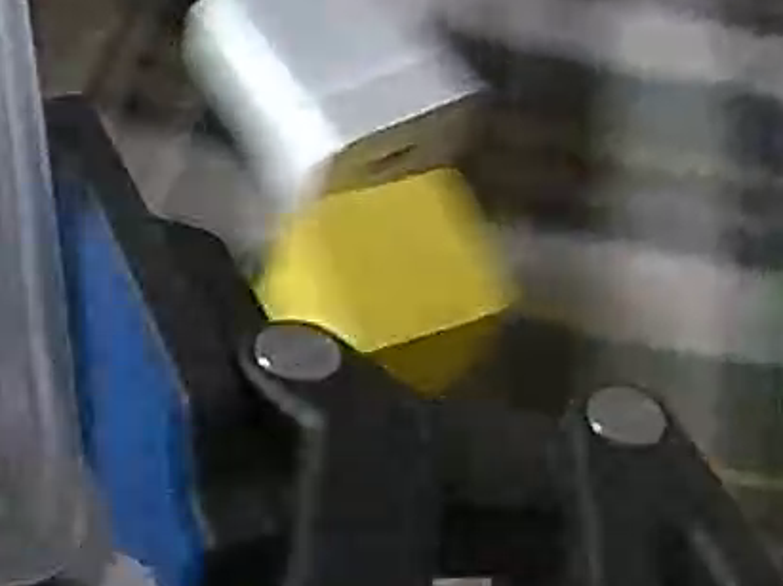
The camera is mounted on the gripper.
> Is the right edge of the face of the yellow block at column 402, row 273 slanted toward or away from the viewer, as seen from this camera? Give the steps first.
Normal (right, down, forward): (0.31, -0.55, -0.78)
Result: Away.
